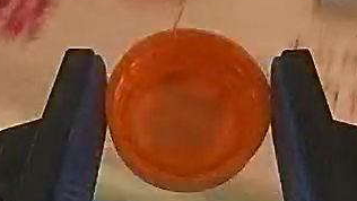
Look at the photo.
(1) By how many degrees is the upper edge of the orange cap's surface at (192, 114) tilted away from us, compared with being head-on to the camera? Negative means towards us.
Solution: 7
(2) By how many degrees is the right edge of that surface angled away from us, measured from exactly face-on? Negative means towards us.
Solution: -6
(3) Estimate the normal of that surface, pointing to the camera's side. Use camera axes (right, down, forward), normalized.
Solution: [-0.13, -0.15, -0.98]
